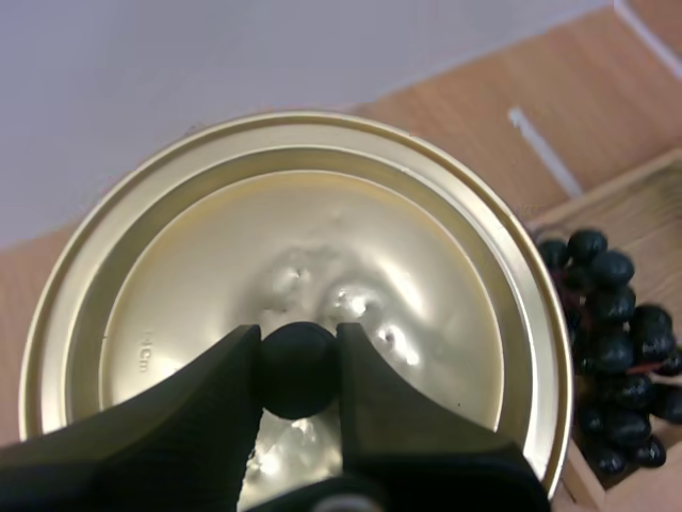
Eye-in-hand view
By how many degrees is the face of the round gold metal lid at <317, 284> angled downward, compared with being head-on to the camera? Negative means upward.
-5
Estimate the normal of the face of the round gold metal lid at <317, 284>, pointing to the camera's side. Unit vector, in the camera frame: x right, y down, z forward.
[0.01, -0.15, -0.99]
